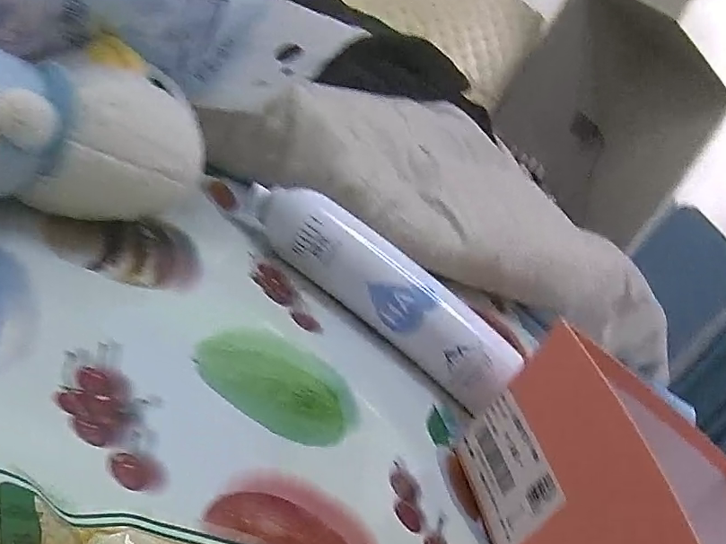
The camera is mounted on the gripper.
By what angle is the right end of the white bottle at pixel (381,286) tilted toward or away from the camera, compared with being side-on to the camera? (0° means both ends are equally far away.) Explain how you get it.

Ends: right (503,391); left (250,192)
Axis, left to right (right, down, forward): (0.80, 0.59, -0.05)
Result: 1 deg toward.

